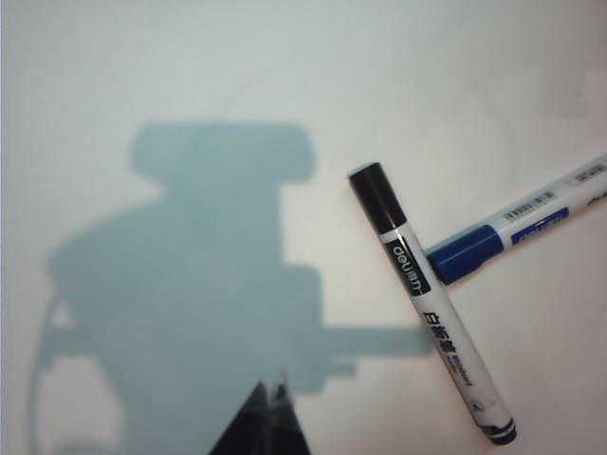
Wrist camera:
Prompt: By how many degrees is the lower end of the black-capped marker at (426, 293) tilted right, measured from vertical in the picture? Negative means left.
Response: 28

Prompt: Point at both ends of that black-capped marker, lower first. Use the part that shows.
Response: (506, 444) and (360, 167)

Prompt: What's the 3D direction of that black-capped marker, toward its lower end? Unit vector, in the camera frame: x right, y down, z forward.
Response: x=0.47, y=0.88, z=0.03

